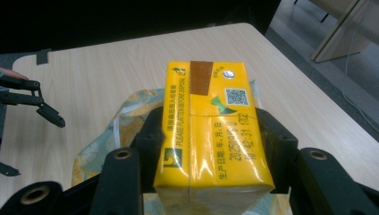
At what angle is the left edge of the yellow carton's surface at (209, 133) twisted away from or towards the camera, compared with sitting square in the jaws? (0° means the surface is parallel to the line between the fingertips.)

1 deg away

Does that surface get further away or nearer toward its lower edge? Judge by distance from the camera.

nearer

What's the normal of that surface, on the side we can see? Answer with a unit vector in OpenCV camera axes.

x=-0.01, y=-0.57, z=-0.82

